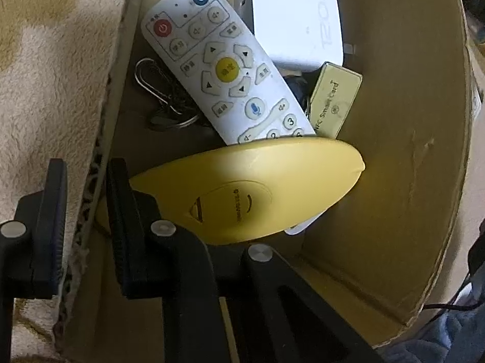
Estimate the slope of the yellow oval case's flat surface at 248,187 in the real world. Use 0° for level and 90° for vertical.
13°

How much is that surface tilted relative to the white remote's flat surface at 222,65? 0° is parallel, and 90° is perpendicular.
2°

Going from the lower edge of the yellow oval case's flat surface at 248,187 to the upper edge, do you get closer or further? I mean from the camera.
closer

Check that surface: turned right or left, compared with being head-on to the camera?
right

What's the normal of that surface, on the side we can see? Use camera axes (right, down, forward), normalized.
x=0.24, y=0.32, z=-0.92

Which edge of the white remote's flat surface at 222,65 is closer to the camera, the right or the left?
left

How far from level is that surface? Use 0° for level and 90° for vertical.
11°

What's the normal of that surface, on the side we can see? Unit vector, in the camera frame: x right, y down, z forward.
x=0.25, y=0.29, z=-0.92

